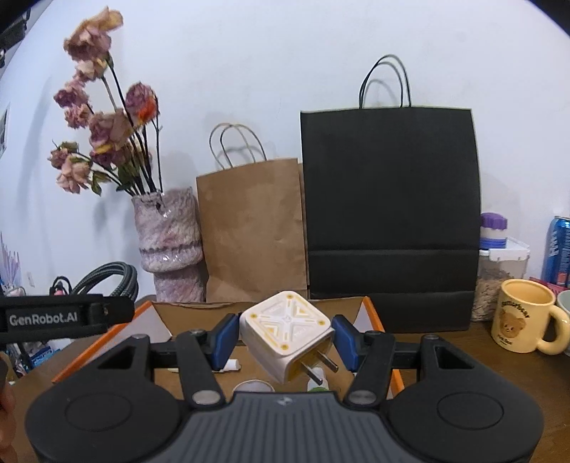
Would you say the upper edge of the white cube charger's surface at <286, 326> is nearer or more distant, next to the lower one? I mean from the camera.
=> More distant.
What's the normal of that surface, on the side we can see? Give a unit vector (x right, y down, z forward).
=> x=-0.01, y=-0.90, z=-0.45
